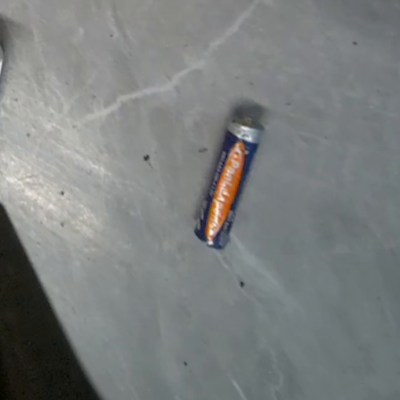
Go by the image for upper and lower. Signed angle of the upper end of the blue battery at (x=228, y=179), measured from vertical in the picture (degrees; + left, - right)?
-18
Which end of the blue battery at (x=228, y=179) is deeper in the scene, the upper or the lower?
Lower
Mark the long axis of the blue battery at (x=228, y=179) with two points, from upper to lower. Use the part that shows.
(x=249, y=116) and (x=207, y=244)
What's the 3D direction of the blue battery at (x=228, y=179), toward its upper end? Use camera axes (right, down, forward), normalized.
(0.36, -0.85, -0.39)
